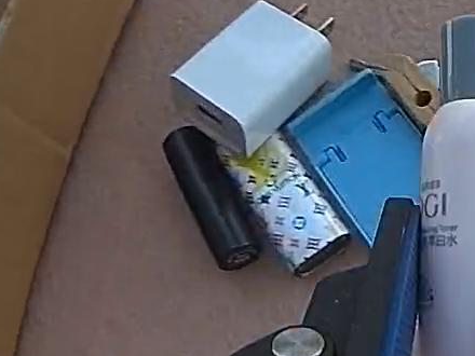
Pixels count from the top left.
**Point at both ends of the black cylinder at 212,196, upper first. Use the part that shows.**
179,128 and 247,264

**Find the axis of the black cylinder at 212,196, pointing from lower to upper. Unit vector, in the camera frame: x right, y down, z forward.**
x=-0.41, y=-0.79, z=0.45

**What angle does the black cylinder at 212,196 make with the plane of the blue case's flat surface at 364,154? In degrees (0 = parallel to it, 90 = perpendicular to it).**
4 degrees

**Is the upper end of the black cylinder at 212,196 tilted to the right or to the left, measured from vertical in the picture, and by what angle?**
Left by 26 degrees

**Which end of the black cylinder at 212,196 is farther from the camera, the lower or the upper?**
Upper

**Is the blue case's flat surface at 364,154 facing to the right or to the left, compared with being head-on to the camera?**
Left

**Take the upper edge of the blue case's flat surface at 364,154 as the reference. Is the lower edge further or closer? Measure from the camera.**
Closer

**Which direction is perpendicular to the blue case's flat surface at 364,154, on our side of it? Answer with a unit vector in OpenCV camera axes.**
x=-0.42, y=-0.35, z=-0.84

